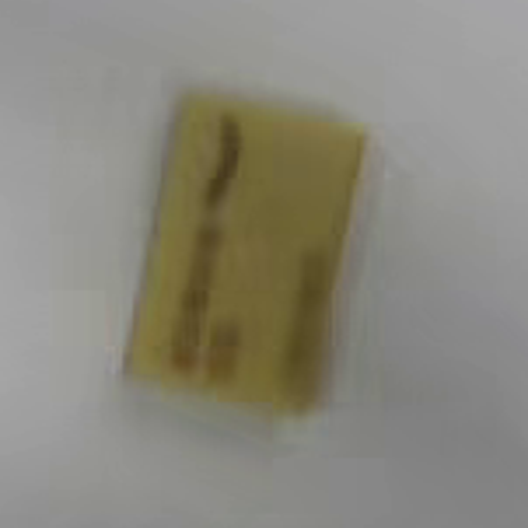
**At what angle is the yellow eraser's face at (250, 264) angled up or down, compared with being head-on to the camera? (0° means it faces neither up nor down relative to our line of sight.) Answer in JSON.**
{"direction": "up", "degrees": 4}

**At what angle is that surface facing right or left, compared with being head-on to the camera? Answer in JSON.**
{"direction": "right", "degrees": 5}

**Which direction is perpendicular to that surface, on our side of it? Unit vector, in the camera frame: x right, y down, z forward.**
[0.09, -0.07, -0.99]

